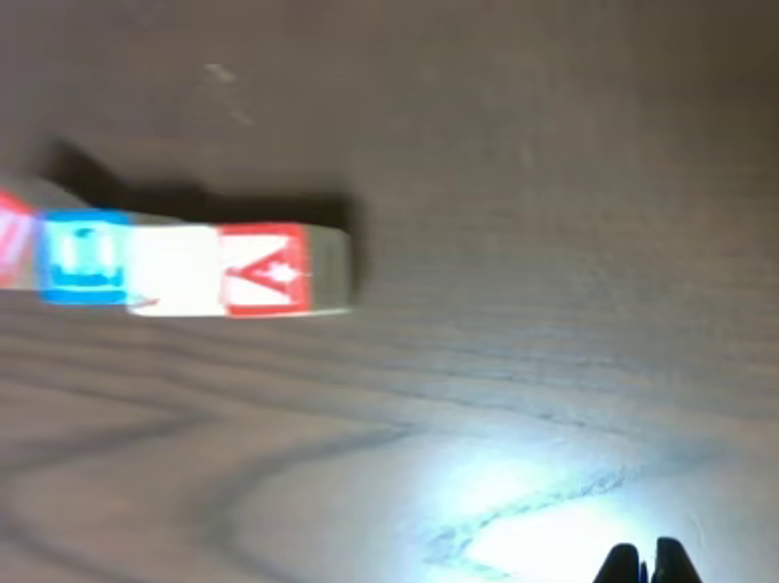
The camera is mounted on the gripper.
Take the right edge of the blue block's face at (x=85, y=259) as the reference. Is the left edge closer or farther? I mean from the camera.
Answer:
Farther
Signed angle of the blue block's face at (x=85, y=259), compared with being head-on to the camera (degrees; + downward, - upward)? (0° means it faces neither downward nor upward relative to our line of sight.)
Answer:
-1
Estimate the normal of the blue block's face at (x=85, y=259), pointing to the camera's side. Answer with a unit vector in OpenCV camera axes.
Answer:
x=-0.39, y=0.00, z=-0.92
